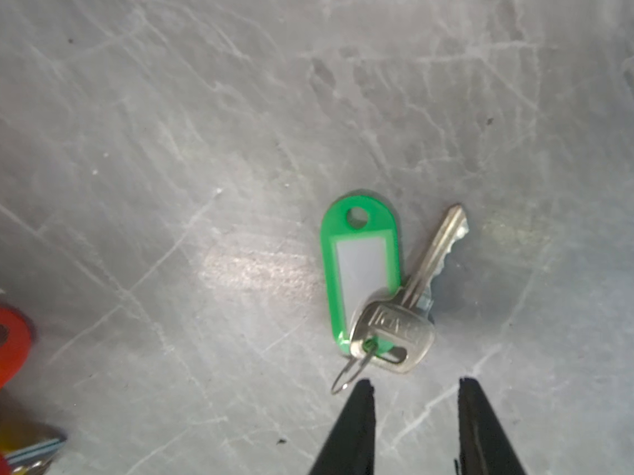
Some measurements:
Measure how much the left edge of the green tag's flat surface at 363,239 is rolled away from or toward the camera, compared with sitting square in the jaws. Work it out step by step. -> Normal (right, down, forward): (-0.21, 0.37, -0.90)
Line between the fingertips: (0.97, 0.01, -0.24)
Result: Toward the camera by 1 degree
